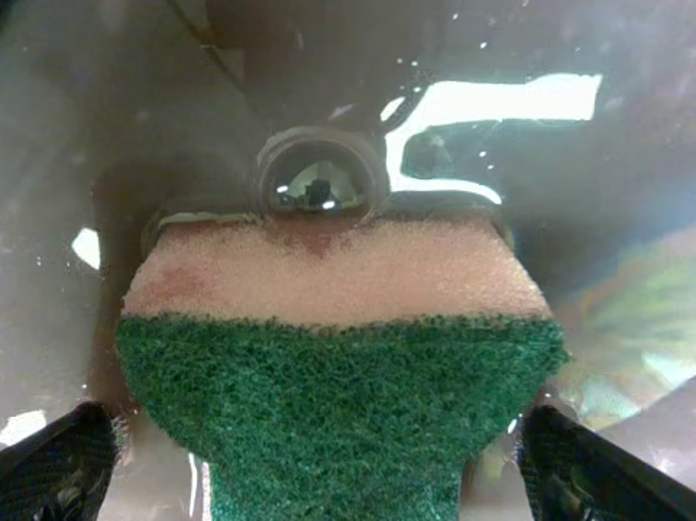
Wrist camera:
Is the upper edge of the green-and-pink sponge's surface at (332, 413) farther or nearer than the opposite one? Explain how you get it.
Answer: Normal (right, down, forward): x=0.03, y=0.49, z=-0.87
Result: nearer
